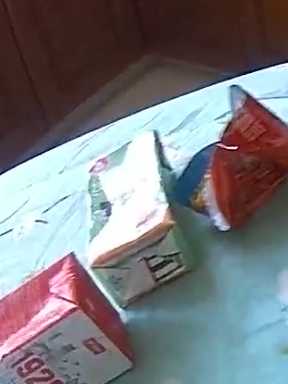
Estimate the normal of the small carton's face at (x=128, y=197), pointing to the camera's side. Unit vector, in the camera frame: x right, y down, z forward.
x=-0.44, y=-0.71, z=-0.54
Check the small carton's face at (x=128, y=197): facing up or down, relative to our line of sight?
up
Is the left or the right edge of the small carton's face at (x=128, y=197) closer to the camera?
right
